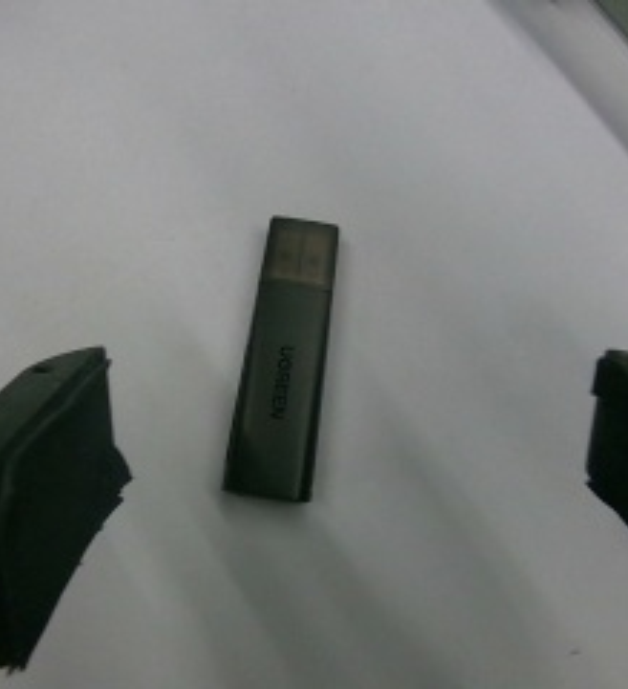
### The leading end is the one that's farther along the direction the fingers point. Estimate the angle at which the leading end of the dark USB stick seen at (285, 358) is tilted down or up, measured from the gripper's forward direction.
58° up

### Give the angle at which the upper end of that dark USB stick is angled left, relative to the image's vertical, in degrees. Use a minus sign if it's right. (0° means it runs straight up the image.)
-9

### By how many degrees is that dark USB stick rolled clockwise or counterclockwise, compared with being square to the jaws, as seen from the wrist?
10° clockwise

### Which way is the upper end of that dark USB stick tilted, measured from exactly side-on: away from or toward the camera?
Away from the camera

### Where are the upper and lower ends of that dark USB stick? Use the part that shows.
(307, 221) and (263, 497)

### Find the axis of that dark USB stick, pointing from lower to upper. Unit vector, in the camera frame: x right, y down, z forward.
[0.14, -0.96, 0.25]

